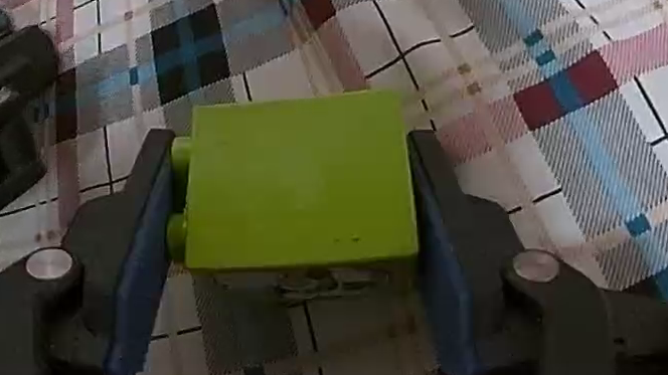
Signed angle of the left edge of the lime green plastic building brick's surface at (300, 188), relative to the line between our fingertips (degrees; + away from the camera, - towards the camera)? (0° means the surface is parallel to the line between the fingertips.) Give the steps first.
Normal (right, down, forward): (-0.08, -0.37, -0.93)
Line between the fingertips: (1.00, -0.01, 0.08)
Result: 8
